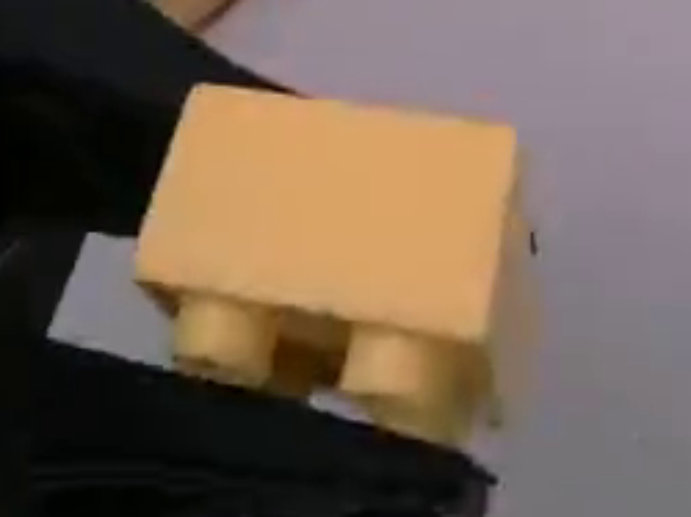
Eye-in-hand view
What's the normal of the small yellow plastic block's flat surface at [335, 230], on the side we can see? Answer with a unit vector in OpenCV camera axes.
[-0.15, -0.32, -0.94]

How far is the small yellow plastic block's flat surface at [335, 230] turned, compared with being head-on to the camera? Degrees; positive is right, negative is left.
-10

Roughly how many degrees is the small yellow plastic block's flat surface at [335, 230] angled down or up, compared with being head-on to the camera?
20° up

